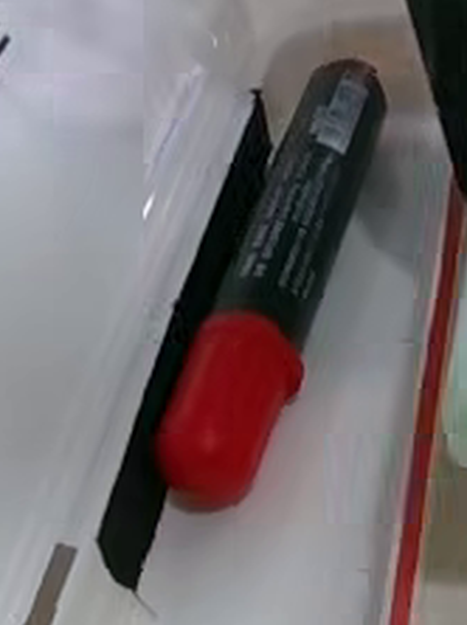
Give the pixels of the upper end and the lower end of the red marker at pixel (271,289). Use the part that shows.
(360,61) and (189,501)
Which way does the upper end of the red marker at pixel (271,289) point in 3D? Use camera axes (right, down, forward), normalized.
(0.28, -0.64, 0.72)
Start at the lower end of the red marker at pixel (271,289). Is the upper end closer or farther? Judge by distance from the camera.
Farther.
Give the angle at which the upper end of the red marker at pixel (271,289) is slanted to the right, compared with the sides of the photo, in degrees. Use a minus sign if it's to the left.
21
